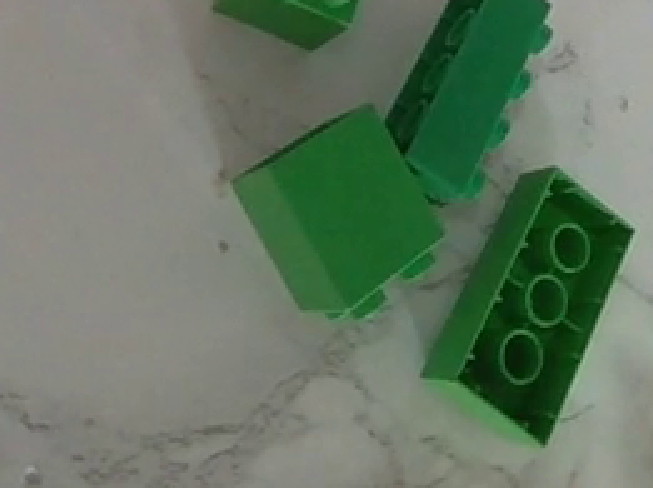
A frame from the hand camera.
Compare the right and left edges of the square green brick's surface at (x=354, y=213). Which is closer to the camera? the left edge
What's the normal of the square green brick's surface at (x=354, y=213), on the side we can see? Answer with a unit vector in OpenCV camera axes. (0.34, -0.05, -0.94)
